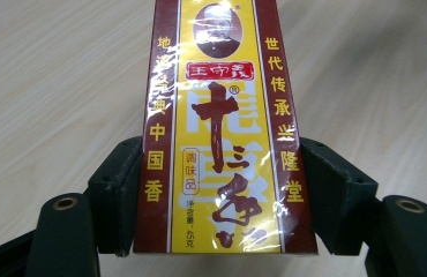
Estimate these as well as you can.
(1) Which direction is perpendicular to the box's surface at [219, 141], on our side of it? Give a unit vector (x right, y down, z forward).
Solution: [0.05, -0.38, -0.92]
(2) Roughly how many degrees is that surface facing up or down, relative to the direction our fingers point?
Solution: 40° up
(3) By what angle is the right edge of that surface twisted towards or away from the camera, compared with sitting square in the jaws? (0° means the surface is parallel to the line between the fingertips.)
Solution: 0°
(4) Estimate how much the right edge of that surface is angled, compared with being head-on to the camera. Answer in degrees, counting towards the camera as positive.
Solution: -5
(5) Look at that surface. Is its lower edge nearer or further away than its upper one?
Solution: nearer
